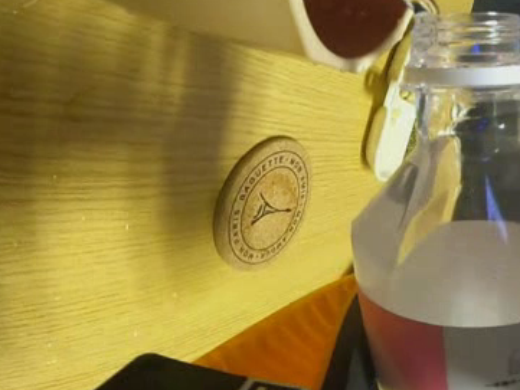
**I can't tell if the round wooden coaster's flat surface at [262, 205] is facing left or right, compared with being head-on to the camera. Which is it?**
right

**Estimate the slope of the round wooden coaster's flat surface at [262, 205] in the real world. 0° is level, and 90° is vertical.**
2°

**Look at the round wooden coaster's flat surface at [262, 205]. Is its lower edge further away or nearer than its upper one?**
further away

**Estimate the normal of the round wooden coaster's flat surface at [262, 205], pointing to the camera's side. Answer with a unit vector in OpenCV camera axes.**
(0.75, 0.27, -0.60)

